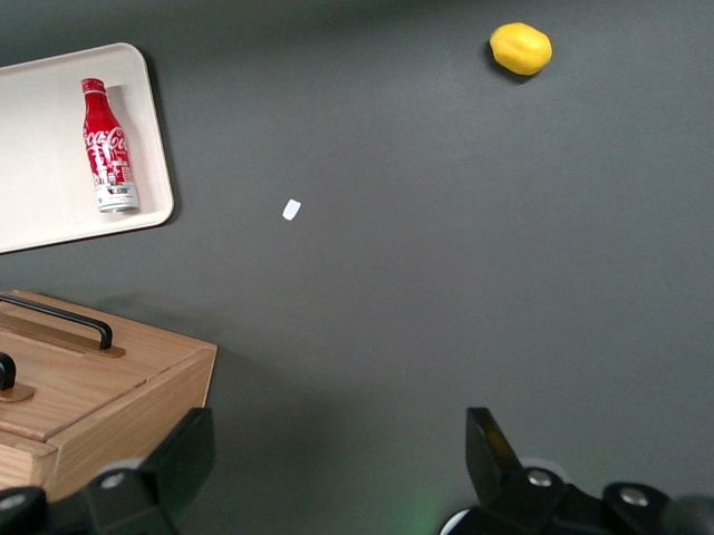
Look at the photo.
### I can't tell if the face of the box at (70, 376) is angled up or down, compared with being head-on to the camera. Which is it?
Up.

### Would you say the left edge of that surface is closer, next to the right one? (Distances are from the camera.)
Yes.

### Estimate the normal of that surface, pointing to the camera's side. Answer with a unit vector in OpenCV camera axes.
[0.28, -0.96, -0.08]

